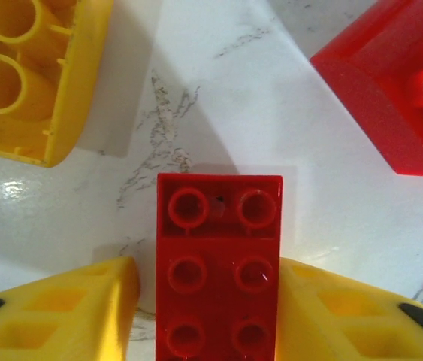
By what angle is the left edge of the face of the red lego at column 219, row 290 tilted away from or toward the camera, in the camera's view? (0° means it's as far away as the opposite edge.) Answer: 3° toward
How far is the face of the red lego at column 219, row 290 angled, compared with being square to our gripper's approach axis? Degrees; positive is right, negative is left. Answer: 0
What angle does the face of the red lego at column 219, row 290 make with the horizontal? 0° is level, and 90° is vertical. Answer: 4°
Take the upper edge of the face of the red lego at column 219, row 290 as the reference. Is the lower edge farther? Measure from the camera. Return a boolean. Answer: true
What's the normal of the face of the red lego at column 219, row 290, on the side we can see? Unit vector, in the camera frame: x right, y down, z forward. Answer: (0.03, 0.09, -1.00)
